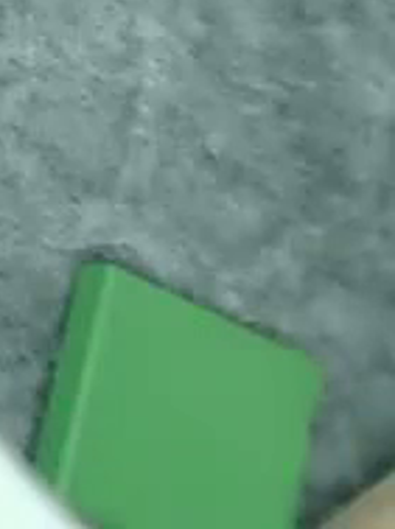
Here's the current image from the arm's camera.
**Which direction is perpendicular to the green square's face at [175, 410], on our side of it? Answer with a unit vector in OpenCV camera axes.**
(0.53, -0.10, -0.84)

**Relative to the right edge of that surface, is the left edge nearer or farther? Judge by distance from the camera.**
nearer

